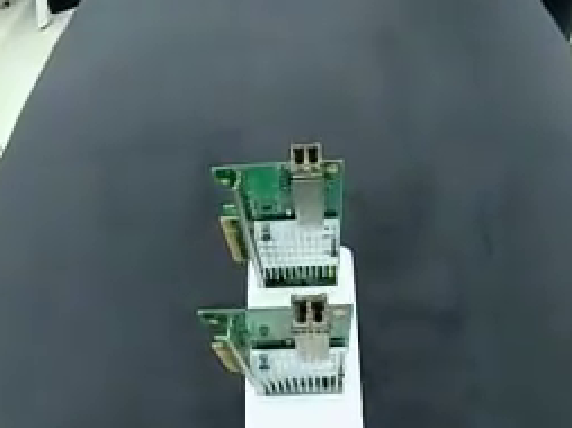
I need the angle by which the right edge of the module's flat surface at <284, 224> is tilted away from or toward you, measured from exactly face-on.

4° toward

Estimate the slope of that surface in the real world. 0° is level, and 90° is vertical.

87°

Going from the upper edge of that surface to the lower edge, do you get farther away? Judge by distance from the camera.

yes

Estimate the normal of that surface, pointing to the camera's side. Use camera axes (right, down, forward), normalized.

(-0.04, 0.80, -0.60)

